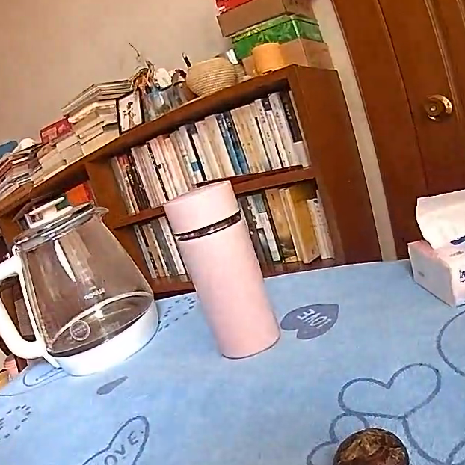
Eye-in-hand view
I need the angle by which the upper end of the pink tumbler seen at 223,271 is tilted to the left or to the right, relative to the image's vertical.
To the left by 19 degrees.
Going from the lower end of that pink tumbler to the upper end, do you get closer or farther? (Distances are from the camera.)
Closer.
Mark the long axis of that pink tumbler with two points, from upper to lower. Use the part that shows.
195,189 and 252,355
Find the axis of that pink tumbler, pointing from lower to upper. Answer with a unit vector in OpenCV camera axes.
(-0.31, -0.94, -0.18)
